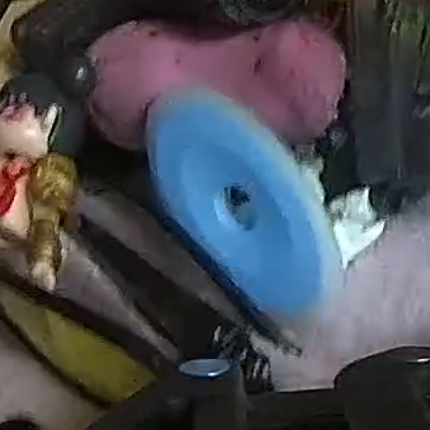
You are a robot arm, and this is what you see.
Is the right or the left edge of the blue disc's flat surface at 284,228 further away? the left edge
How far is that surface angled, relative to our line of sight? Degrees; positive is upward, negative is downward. -10
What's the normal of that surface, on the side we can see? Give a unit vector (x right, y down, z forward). x=-0.43, y=0.15, z=-0.89
